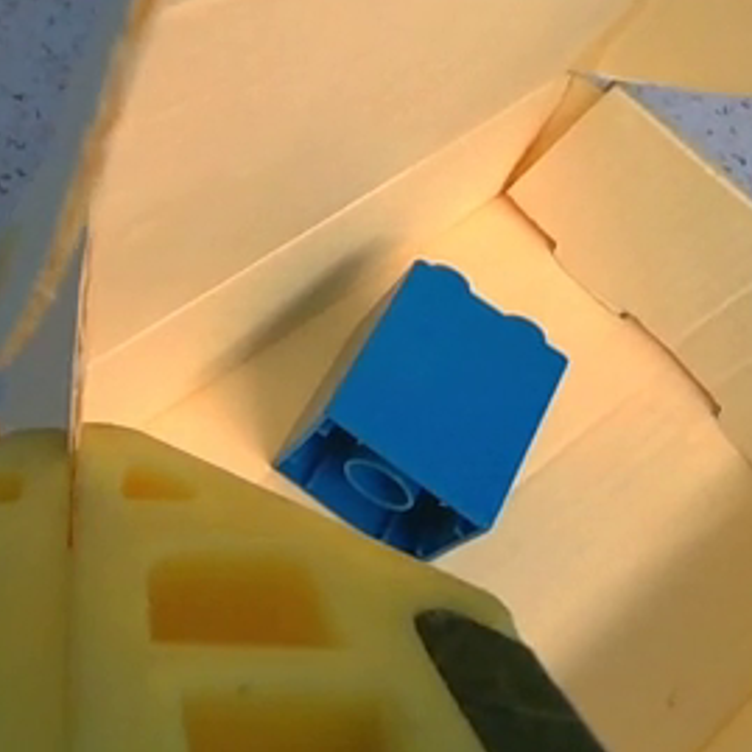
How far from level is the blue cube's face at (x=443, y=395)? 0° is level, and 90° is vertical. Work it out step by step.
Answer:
Normal (right, down, forward): x=0.39, y=-0.33, z=-0.86
Up: x=0.42, y=-0.30, z=-0.86
Result: 2°.
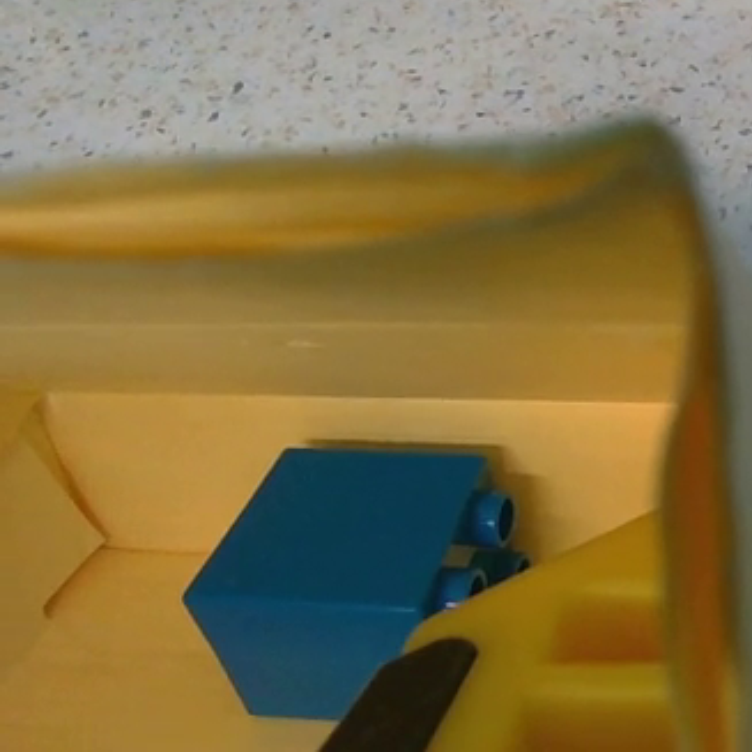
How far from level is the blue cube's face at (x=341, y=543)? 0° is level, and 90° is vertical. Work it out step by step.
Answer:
Normal (right, down, forward): x=-0.27, y=-0.71, z=-0.66
Up: x=-0.39, y=-0.45, z=-0.80
Result: 19°.
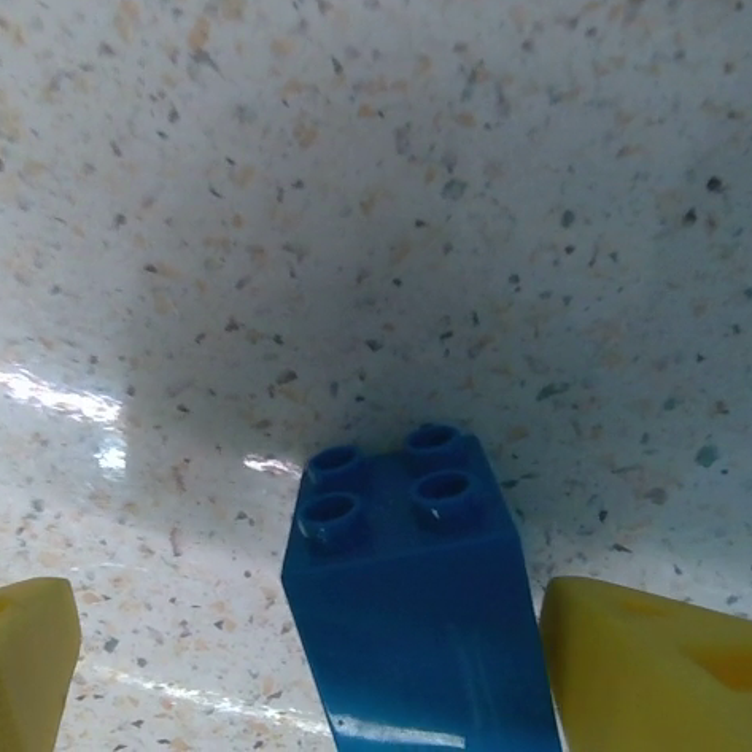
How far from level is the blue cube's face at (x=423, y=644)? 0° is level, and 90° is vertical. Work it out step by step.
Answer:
Normal (right, down, forward): x=0.03, y=0.30, z=-0.95
Up: x=0.02, y=0.30, z=-0.95
Result: 1°.
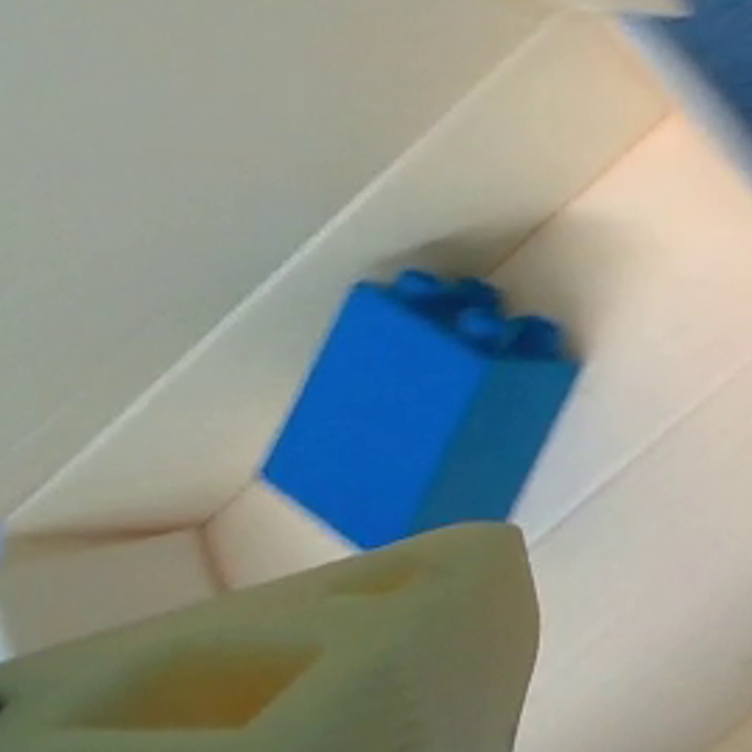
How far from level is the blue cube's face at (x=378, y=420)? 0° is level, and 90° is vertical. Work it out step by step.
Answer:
Normal (right, down, forward): x=-0.63, y=-0.03, z=-0.78
Up: x=-0.64, y=-0.03, z=-0.77
Result: 1°.
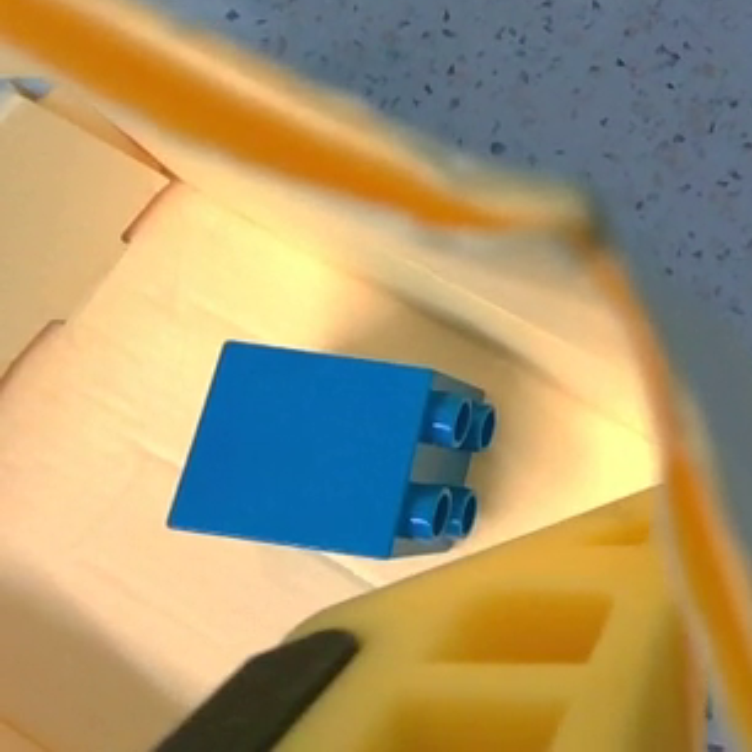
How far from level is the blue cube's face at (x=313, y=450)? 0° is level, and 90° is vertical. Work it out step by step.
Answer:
Normal (right, down, forward): x=-0.38, y=-0.13, z=-0.92
Up: x=-0.38, y=-0.13, z=-0.92
Result: 0°.
